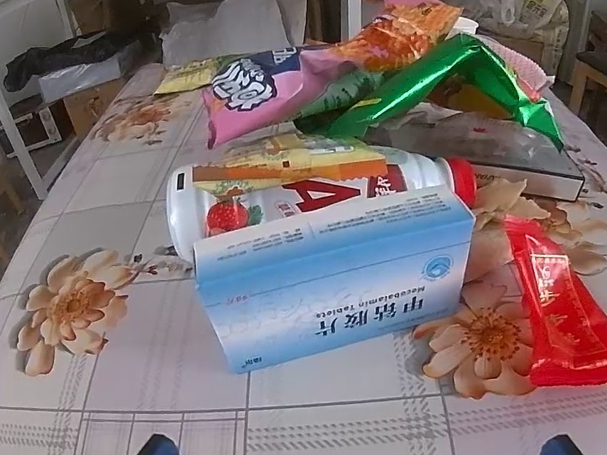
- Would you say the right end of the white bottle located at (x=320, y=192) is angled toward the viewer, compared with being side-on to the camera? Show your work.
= Ends: right (x=473, y=165); left (x=169, y=231)
Axis, left to right (right, down, forward): (0.97, -0.23, 0.12)
Result: No.
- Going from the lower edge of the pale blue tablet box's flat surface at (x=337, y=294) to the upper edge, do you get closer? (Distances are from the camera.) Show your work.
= Normal (right, down, forward): (0.23, 0.58, -0.79)
Result: Yes.
